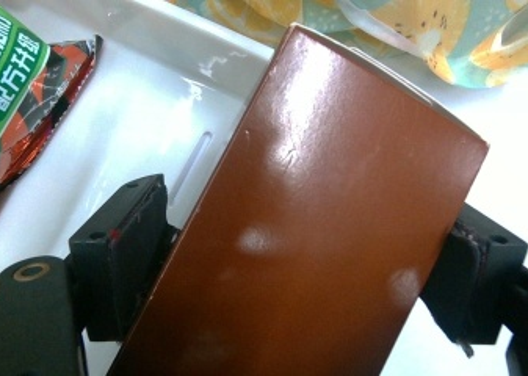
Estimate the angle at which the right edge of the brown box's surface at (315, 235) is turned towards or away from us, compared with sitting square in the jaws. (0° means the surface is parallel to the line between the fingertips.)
6 degrees away

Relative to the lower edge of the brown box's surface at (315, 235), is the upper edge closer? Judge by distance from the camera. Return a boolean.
True

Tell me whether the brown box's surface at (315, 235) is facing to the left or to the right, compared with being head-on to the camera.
Right

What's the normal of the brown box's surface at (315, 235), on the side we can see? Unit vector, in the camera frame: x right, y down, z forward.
(0.15, 0.10, -0.98)

